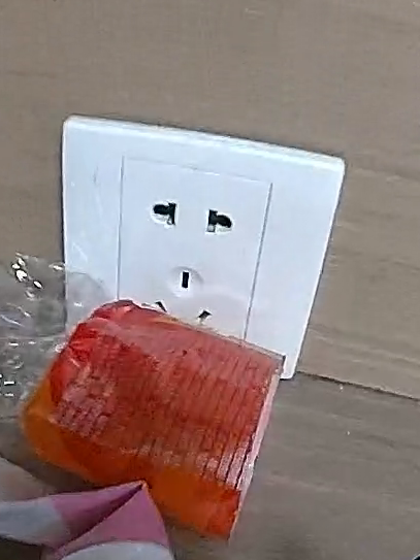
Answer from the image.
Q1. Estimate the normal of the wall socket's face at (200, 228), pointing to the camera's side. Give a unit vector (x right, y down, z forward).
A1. (-0.16, 0.48, -0.86)

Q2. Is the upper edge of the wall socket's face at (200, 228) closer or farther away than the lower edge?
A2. Closer.

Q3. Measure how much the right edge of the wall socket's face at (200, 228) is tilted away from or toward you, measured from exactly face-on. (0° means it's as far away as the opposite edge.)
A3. Toward by 11 degrees.

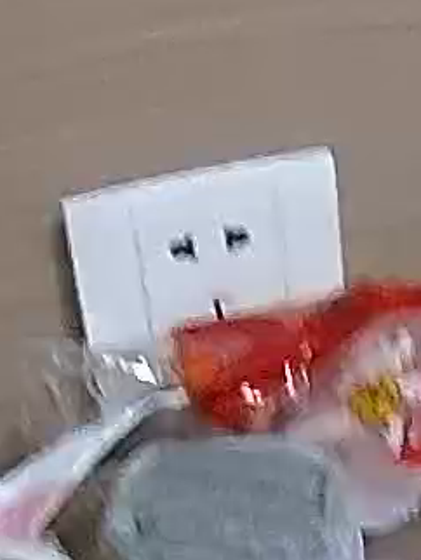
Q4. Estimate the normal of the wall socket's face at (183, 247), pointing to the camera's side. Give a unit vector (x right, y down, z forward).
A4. (0.20, 0.09, -0.98)

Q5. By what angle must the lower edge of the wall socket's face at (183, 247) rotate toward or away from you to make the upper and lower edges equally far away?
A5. Turn it toward me by 3 degrees.

